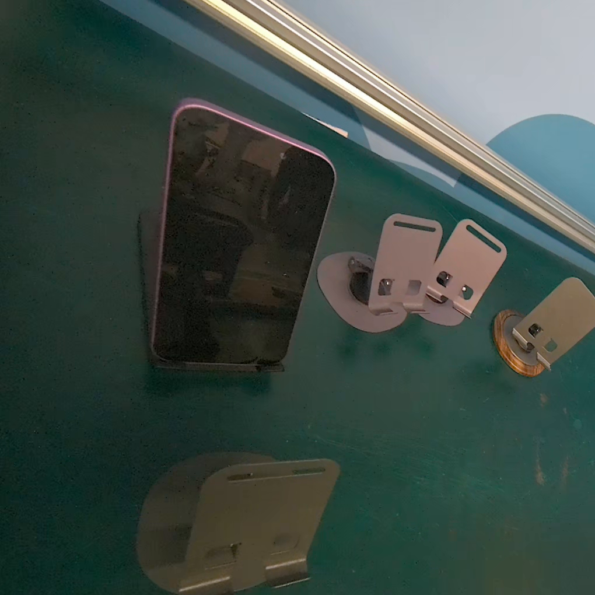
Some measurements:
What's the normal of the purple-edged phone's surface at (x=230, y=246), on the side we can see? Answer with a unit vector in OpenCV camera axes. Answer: (0.15, 0.56, -0.82)
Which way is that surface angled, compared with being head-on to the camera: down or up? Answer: Down.
